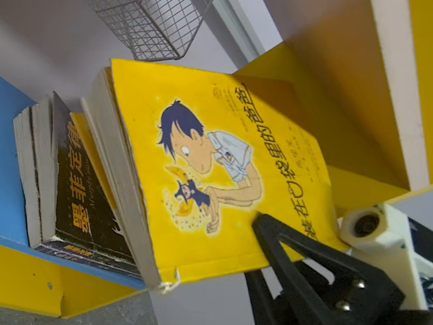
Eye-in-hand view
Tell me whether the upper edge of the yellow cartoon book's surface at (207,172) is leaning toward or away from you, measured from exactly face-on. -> away
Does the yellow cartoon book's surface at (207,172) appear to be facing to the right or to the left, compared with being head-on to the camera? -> right
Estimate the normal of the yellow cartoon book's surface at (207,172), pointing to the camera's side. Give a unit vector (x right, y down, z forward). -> (0.73, -0.38, -0.56)
